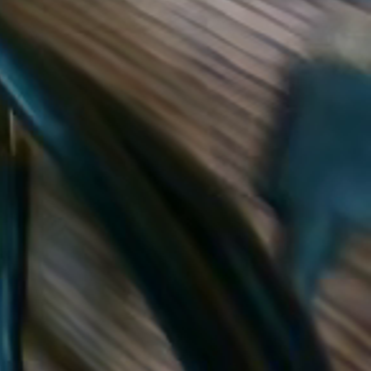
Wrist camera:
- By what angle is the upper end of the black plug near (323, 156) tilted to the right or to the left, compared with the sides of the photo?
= 8° to the right
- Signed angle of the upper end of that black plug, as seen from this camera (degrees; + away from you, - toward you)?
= -6
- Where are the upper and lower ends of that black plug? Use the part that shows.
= (343, 16) and (304, 297)
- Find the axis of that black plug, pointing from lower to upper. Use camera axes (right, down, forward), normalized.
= (0.16, -0.98, -0.15)
